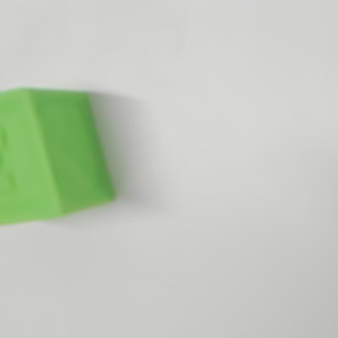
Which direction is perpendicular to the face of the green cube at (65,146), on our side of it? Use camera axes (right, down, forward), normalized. x=0.91, y=-0.18, z=-0.36
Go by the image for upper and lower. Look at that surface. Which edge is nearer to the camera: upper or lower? Lower.
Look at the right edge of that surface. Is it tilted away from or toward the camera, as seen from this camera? Away.
